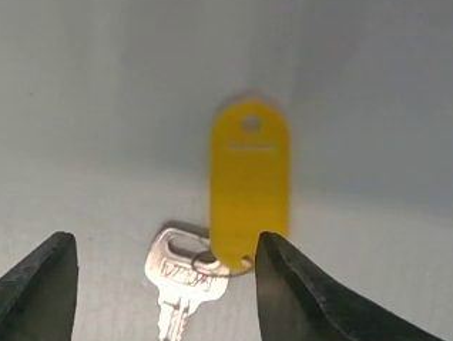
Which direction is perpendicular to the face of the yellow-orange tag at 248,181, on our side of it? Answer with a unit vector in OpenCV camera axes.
x=-0.06, y=0.22, z=-0.97

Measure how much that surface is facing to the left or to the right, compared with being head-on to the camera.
Left by 1 deg.

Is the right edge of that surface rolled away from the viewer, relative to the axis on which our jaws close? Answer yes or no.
No.

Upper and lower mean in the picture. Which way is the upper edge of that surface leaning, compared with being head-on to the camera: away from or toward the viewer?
Toward.

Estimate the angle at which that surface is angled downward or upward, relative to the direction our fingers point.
Up by 38 deg.

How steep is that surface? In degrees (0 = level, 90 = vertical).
1 deg.

